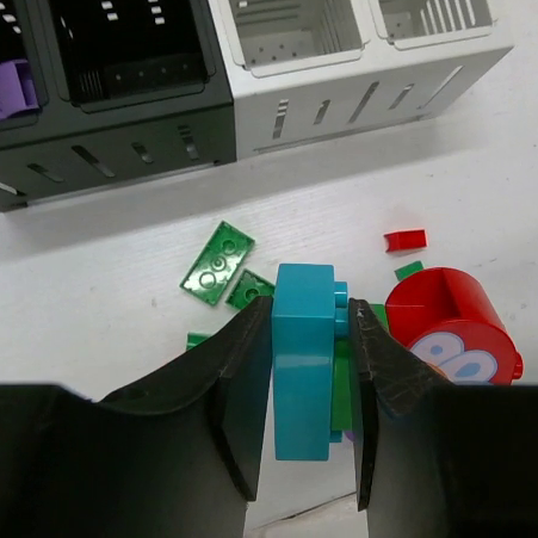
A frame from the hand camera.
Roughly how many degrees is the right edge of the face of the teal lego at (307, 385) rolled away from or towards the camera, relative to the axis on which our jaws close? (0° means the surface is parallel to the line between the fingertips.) 2 deg away.
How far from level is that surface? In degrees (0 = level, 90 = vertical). 31 deg.
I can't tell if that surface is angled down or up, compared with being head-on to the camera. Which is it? Down.
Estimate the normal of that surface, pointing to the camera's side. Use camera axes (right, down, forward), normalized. x=-0.09, y=0.47, z=-0.88
